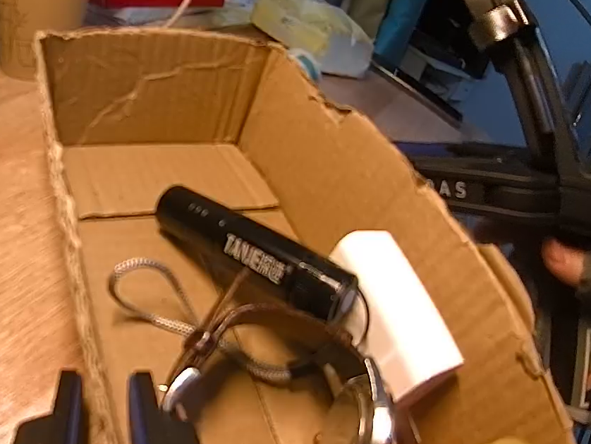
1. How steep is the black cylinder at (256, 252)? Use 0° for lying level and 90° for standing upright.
18°
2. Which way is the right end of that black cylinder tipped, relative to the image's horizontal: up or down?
down
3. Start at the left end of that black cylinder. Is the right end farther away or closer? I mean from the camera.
closer
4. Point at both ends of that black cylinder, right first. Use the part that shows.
(349, 309) and (159, 197)
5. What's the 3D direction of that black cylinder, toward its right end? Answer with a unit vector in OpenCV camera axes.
(0.81, 0.40, -0.44)
